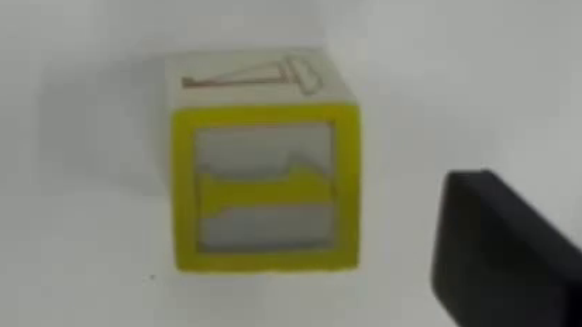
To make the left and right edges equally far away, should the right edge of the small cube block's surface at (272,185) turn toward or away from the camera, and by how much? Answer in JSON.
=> {"turn": "toward", "degrees": 7}
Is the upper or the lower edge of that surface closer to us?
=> The upper edge.
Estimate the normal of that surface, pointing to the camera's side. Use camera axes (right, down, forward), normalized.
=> [0.13, 0.21, -0.97]
